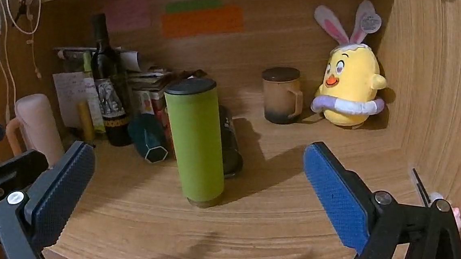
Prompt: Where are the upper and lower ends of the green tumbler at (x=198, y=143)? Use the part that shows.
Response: (x=191, y=78) and (x=205, y=207)

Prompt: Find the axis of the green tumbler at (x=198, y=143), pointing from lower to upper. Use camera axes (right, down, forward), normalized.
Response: x=-0.05, y=-0.88, z=-0.46

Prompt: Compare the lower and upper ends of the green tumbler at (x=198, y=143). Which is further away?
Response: The lower end

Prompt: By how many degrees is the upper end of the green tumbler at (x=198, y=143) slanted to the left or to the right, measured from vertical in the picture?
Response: 6 deg to the left

